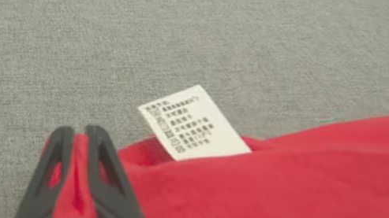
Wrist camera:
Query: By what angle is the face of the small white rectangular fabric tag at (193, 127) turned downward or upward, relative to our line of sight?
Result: 33° up
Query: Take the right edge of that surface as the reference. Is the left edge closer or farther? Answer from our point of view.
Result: closer
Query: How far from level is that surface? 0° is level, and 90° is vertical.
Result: 10°
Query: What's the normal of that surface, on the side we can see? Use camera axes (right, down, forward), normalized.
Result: [0.28, -0.56, -0.78]
